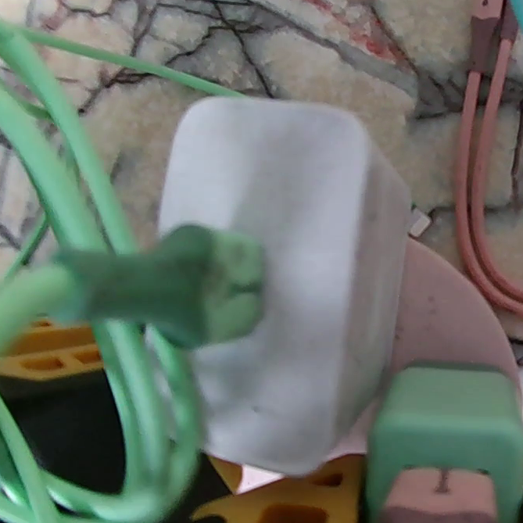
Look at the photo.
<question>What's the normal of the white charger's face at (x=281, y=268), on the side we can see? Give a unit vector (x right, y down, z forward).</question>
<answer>x=-0.35, y=0.01, z=-0.94</answer>
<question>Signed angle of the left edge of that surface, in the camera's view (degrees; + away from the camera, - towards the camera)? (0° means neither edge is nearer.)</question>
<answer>18</answer>
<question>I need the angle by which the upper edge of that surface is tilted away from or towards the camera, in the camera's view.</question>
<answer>Towards by 1°.</answer>
